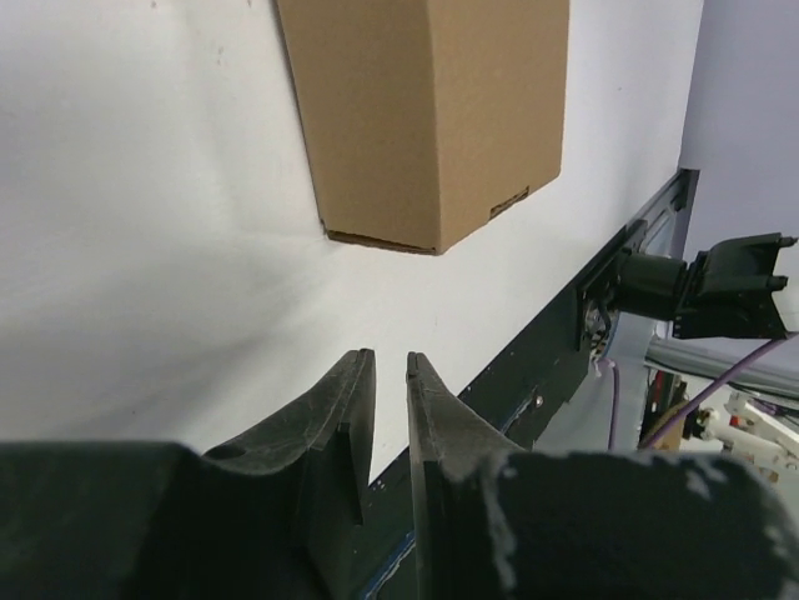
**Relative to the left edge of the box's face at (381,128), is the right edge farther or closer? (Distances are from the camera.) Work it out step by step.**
Normal (right, down, forward): (-0.55, 0.49, -0.68)
Result: closer

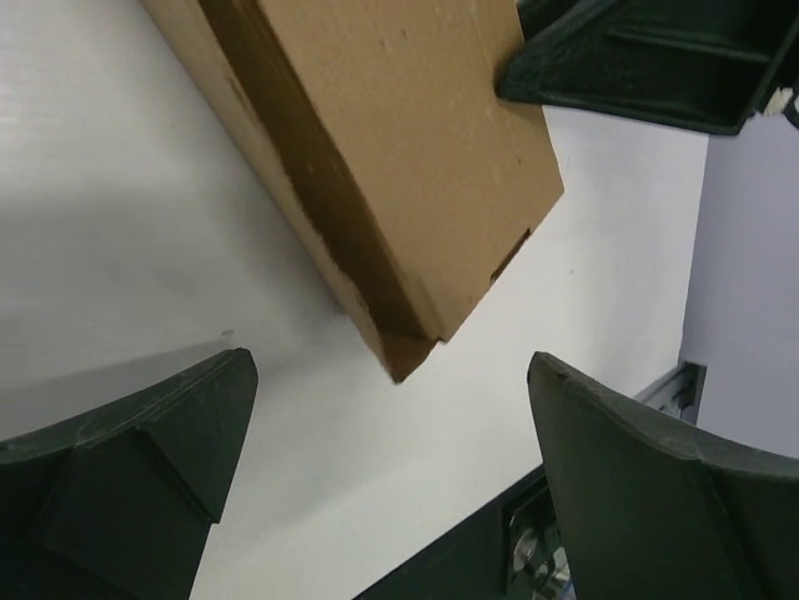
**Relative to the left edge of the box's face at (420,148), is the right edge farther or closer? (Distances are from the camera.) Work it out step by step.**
Normal (right, down, forward): (0.69, 0.16, -0.71)
Result: farther

